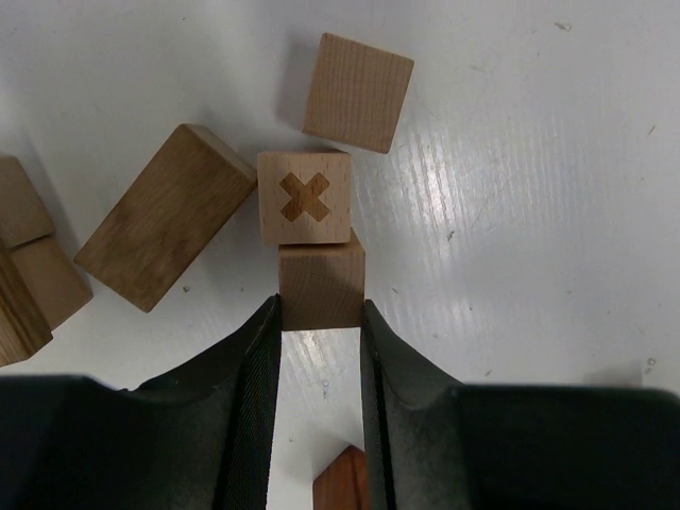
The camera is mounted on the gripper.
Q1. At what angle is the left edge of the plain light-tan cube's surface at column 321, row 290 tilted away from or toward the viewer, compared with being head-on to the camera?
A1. Toward by 5 degrees

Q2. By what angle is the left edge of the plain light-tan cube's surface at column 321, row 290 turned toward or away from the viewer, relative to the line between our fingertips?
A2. Toward by 7 degrees

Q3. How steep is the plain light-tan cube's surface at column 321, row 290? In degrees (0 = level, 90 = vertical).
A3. 1 degree

